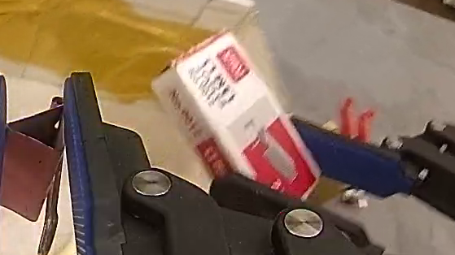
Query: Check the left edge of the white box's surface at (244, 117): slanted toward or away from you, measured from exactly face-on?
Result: toward me
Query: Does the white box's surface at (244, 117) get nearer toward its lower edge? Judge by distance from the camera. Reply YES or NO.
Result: YES
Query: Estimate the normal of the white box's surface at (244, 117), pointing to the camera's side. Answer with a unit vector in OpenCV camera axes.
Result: (0.64, -0.33, -0.69)
